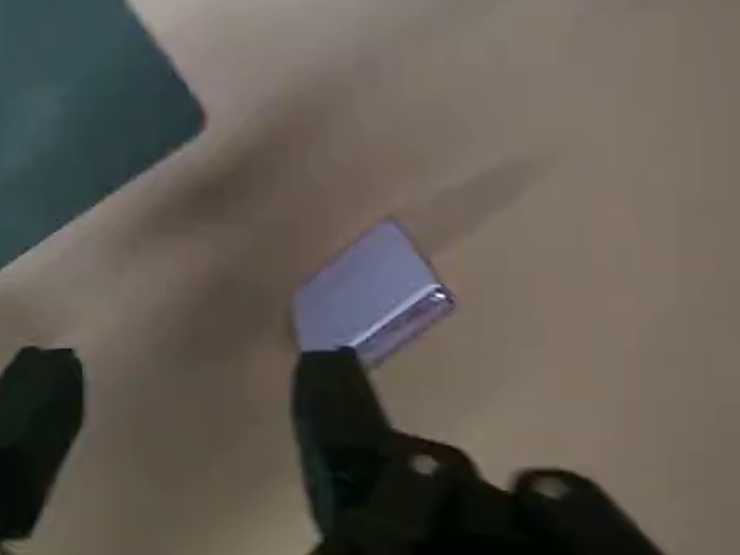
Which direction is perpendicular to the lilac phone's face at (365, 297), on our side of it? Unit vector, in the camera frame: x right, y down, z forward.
x=-0.59, y=-0.66, z=-0.47
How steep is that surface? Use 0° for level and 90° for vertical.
89 degrees
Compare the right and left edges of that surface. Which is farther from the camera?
the left edge
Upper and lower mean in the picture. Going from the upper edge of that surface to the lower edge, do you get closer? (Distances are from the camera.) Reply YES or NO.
YES
